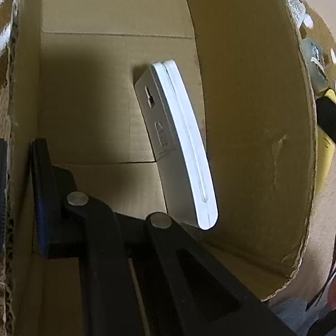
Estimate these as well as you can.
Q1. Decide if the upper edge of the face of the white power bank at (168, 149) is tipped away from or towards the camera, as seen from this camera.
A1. Towards.

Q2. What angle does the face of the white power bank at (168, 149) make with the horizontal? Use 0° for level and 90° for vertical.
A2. 87°.

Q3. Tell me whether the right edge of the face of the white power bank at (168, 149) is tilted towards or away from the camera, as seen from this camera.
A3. Towards.

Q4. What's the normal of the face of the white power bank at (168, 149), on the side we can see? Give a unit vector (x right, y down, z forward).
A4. x=-0.86, y=0.31, z=-0.41

